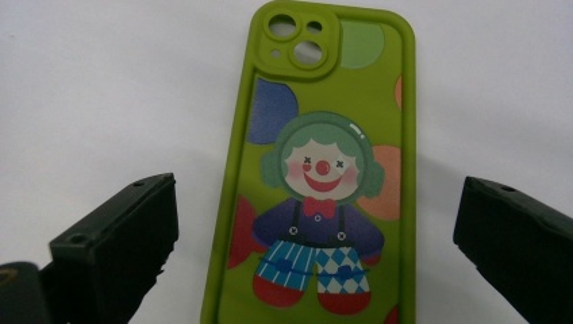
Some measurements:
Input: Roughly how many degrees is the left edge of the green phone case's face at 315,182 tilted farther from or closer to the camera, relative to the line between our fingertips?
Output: farther by 2°
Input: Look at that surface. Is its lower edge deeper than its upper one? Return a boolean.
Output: false
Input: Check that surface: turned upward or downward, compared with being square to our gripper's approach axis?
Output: up
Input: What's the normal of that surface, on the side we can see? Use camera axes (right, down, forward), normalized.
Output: [-0.02, -0.25, -0.97]
